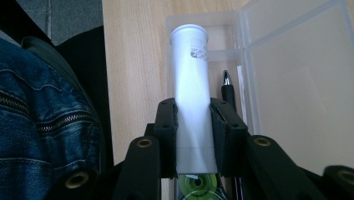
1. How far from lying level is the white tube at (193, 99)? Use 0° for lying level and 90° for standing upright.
6 degrees.
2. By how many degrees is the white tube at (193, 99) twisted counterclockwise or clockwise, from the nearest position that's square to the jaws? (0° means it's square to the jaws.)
0 degrees.
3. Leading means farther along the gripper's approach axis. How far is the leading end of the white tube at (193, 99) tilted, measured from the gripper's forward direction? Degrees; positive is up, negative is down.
53
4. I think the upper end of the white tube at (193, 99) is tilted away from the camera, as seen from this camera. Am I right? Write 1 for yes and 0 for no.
1
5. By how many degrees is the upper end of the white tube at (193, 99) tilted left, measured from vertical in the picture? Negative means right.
1
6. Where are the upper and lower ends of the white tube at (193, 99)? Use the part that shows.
(191, 24) and (195, 174)
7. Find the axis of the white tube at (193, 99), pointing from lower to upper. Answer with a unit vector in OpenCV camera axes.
(0.01, -0.95, 0.32)
